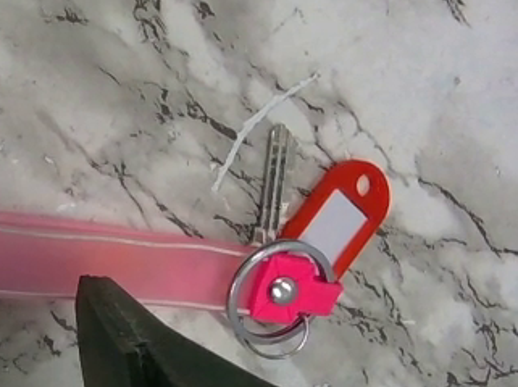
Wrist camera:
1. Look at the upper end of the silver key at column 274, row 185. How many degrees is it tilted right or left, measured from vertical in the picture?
Right by 8 deg
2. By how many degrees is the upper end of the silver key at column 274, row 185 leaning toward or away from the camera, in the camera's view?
Toward by 1 deg
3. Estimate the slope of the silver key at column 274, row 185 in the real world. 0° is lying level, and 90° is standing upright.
1 deg
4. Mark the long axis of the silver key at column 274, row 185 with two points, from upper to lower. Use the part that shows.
column 283, row 124 and column 265, row 245
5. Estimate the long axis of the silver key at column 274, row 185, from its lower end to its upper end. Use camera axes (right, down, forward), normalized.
x=0.13, y=-0.99, z=-0.03
